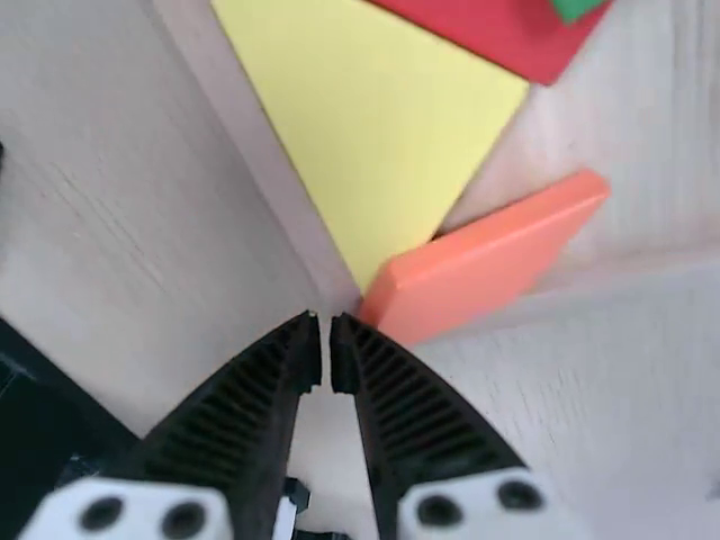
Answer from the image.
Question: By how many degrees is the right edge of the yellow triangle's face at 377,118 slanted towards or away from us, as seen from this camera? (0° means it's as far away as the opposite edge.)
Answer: 4° towards

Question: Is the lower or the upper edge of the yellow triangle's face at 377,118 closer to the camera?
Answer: Upper

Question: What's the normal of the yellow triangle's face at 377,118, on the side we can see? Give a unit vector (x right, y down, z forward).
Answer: x=-0.10, y=0.66, z=-0.75

